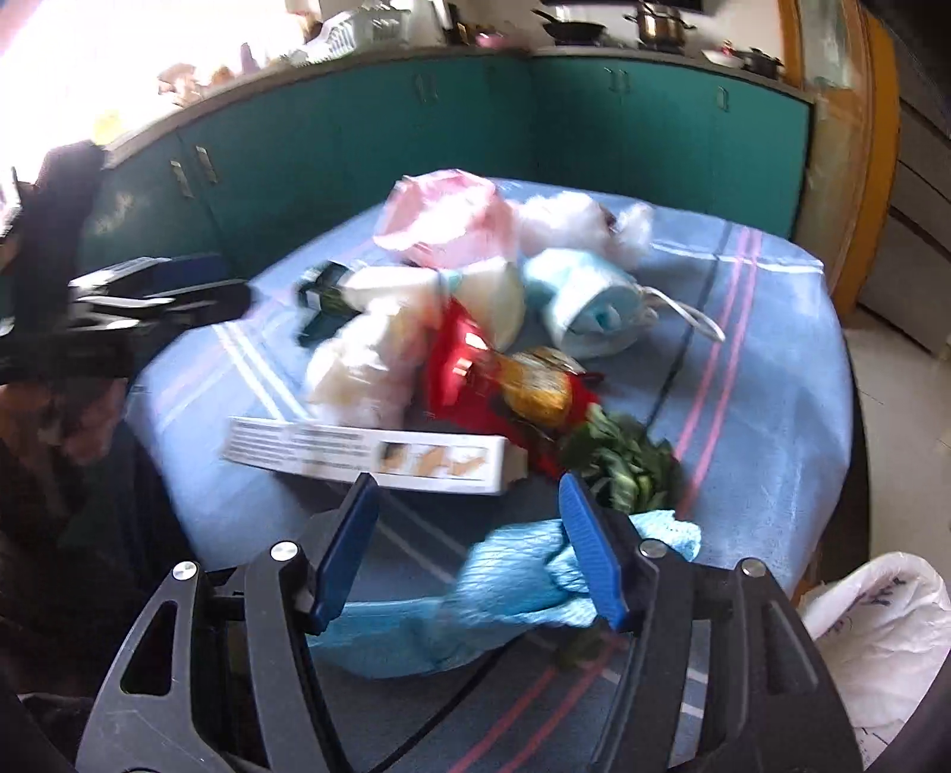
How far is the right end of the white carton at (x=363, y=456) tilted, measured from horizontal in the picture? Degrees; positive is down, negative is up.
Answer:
7
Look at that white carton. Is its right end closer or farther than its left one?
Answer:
Closer
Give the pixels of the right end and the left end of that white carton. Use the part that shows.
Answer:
(x=505, y=468) and (x=223, y=435)
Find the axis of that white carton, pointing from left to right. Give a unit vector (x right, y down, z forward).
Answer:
[0.98, 0.03, -0.19]
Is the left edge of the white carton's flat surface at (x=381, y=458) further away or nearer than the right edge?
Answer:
Further away
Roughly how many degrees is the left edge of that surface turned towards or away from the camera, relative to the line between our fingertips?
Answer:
Away by 9 degrees
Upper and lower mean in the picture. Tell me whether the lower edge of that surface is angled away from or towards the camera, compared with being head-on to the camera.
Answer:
Towards
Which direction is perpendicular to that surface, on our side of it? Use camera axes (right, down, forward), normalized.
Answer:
[-0.14, -0.52, -0.84]
